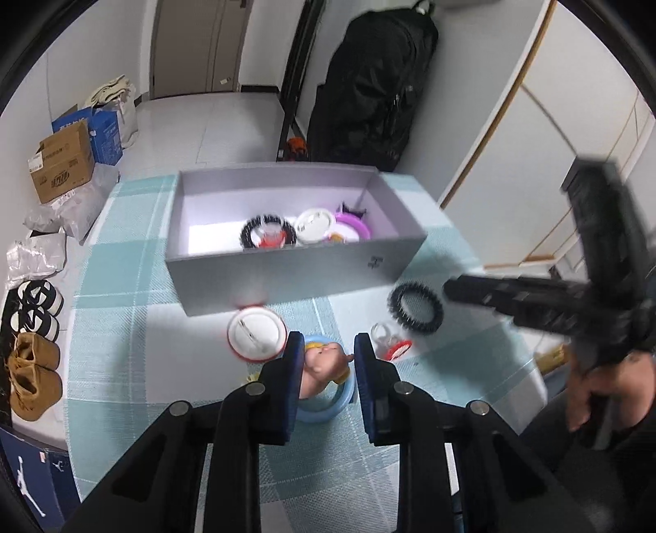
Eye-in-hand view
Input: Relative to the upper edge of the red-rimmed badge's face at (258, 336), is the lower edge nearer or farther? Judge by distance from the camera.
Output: Nearer
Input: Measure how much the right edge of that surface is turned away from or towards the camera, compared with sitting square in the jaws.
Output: 11 deg away from the camera
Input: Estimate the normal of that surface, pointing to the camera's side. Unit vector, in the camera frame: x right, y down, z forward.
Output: [0.21, -0.63, -0.75]
